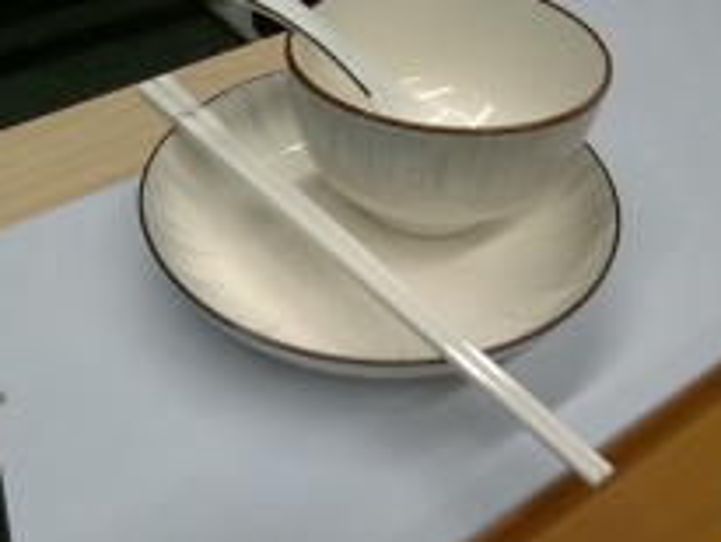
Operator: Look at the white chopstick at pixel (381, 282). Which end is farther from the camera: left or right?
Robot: the left end
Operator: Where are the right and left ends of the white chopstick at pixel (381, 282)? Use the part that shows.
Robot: (606, 478) and (146, 79)
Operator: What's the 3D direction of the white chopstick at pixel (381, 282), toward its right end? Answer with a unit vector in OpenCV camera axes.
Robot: (0.62, 0.53, -0.58)
